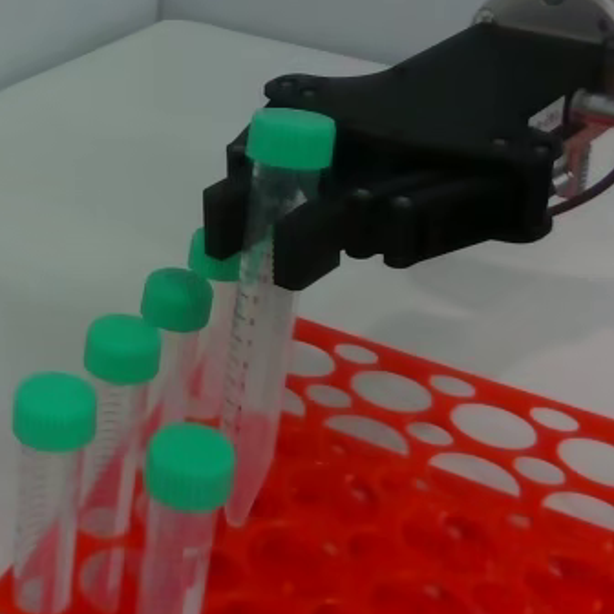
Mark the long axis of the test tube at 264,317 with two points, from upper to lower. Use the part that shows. 281,109 and 247,527
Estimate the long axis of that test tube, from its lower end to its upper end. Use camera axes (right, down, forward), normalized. [0.09, -0.95, -0.29]
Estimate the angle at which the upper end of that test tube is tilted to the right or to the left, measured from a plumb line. 7 degrees left
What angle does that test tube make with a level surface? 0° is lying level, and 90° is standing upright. 77 degrees
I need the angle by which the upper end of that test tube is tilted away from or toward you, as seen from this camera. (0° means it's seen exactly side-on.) 18 degrees toward
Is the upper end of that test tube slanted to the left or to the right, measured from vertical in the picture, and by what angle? 5 degrees right
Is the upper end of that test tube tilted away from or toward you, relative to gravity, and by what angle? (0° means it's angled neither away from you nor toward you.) 11 degrees away
